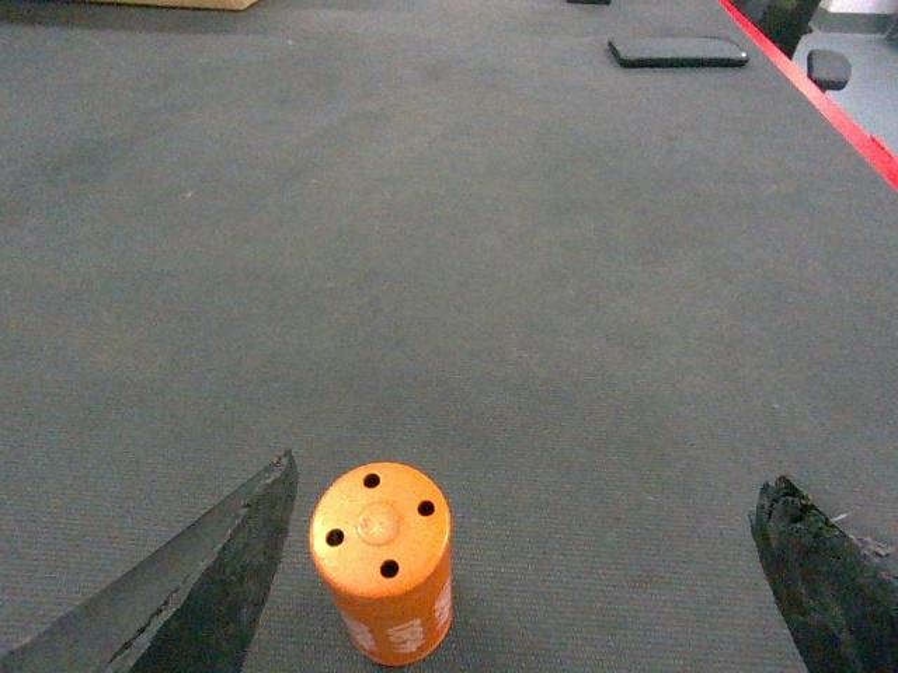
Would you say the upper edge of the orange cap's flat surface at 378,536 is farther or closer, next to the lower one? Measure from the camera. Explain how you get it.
Normal (right, down, forward): x=0.01, y=-0.70, z=-0.71
Result: farther
